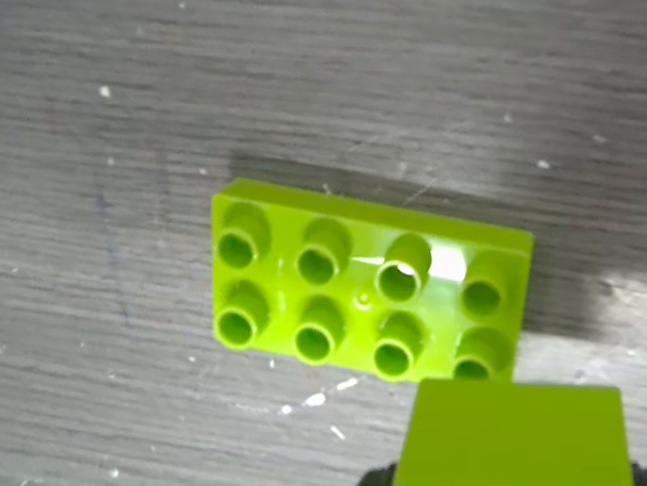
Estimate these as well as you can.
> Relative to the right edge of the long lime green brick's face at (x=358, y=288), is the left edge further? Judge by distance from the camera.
Yes.
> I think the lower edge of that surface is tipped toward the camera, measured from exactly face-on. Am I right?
No.
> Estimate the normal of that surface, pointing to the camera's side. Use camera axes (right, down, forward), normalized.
x=-0.39, y=0.36, z=-0.85
